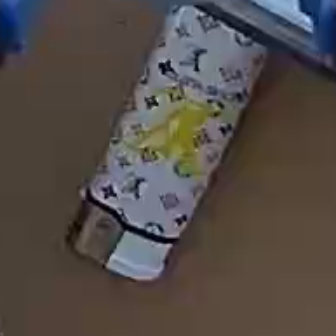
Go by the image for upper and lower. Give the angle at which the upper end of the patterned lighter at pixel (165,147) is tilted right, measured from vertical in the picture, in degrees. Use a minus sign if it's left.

26

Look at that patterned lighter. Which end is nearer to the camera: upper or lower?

The upper end

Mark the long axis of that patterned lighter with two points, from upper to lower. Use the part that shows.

(224,20) and (103,272)

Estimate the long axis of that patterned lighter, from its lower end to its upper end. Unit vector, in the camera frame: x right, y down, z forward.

[0.35, -0.82, -0.45]

